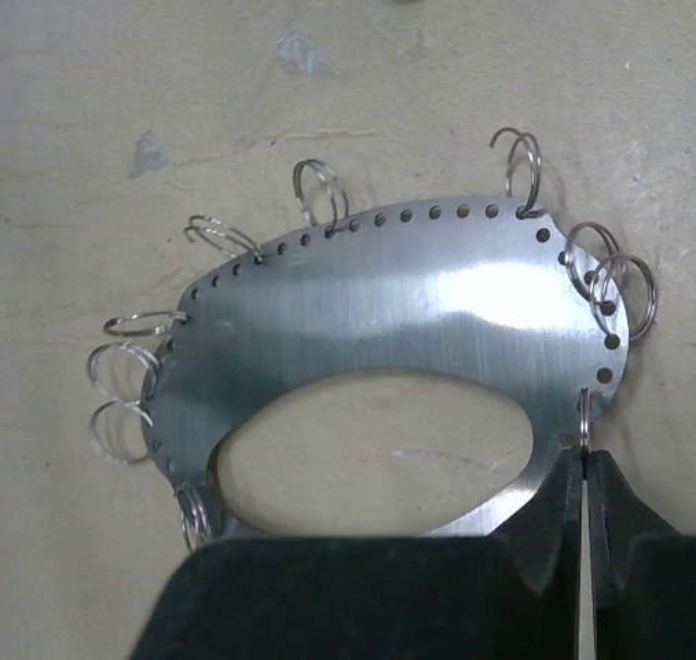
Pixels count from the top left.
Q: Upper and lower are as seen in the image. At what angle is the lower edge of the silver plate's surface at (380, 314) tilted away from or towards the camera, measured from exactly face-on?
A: 4 deg towards the camera.
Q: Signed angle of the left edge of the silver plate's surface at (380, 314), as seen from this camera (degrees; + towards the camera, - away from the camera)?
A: -33
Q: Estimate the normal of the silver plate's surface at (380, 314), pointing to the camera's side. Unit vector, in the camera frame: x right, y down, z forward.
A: [-0.59, -0.03, -0.81]
